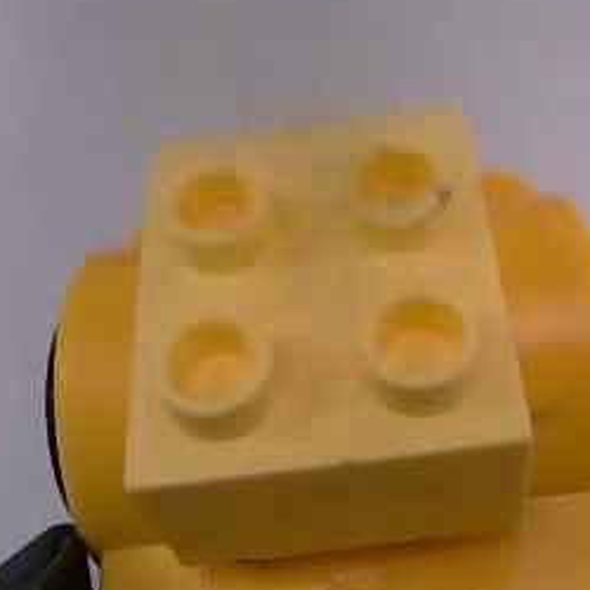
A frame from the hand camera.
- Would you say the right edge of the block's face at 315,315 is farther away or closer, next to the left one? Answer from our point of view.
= Closer.
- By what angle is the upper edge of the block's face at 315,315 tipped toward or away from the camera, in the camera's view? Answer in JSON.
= {"direction": "away", "degrees": 28}
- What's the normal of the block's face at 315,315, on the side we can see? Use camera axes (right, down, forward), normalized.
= [-0.17, -0.49, -0.86]
